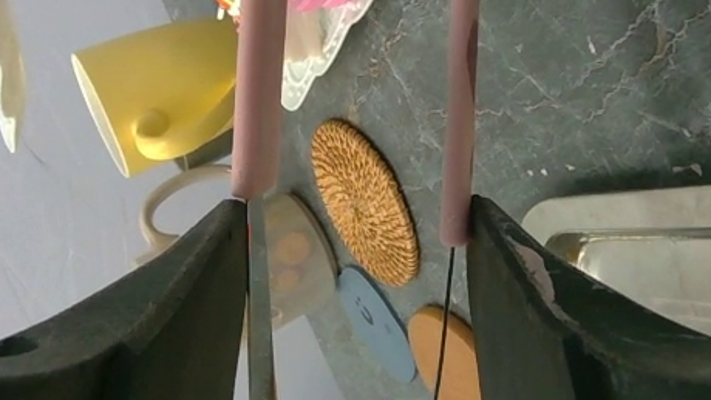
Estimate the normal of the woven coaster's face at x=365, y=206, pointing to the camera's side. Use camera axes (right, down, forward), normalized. (-0.82, 0.43, -0.37)
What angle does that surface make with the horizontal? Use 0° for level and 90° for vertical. 1 degree.
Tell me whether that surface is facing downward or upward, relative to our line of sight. Downward.
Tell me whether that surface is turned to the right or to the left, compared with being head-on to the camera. To the left.
